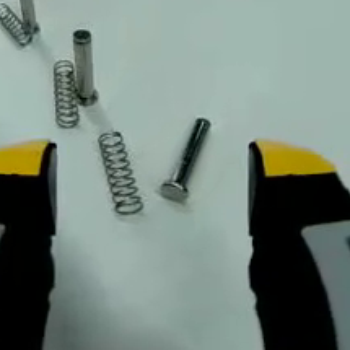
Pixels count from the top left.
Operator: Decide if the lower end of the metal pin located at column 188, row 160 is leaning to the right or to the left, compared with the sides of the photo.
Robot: Left.
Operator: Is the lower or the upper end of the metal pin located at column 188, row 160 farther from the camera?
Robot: Upper.
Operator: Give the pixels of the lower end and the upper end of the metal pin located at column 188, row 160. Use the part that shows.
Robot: column 171, row 200 and column 203, row 118
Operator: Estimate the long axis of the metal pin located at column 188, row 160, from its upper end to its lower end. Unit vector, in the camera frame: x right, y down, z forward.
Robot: x=-0.32, y=0.80, z=-0.51
